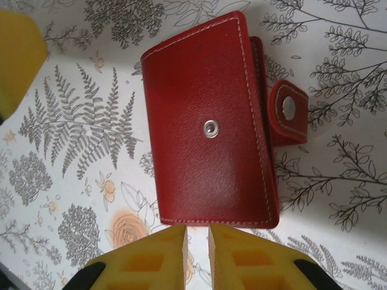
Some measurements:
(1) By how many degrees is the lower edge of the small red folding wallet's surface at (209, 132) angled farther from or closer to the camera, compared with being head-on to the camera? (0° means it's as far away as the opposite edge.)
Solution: 4° farther from the camera
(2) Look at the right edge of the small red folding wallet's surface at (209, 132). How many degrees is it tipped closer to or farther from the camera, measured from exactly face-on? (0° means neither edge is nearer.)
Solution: 27° closer to the camera
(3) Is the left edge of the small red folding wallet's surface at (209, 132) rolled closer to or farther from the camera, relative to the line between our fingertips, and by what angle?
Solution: 30° farther from the camera
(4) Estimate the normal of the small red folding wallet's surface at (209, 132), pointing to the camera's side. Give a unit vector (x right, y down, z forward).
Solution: (-0.51, 0.10, -0.86)
